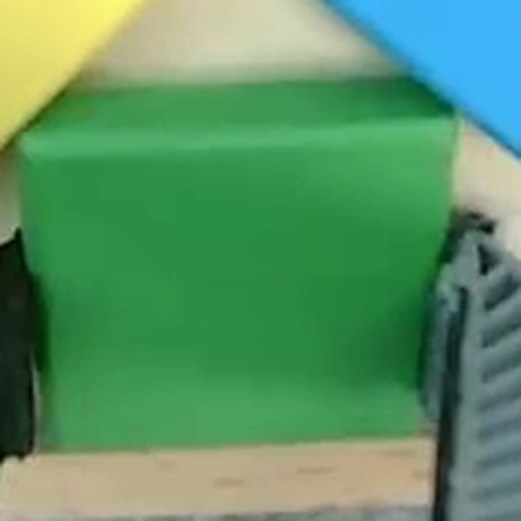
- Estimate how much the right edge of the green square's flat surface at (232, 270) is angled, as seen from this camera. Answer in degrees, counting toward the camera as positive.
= -4
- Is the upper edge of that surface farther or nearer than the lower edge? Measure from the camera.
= nearer
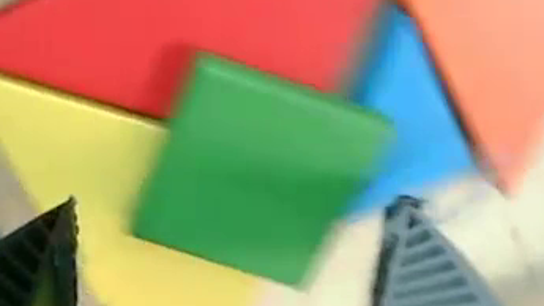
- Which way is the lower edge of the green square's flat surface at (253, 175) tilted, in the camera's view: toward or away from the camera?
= away
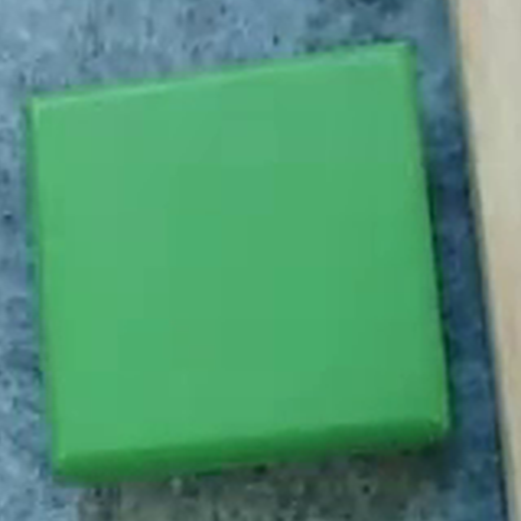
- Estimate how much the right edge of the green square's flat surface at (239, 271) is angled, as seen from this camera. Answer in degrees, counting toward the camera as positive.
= 4
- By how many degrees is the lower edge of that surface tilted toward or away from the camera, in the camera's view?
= toward by 17°
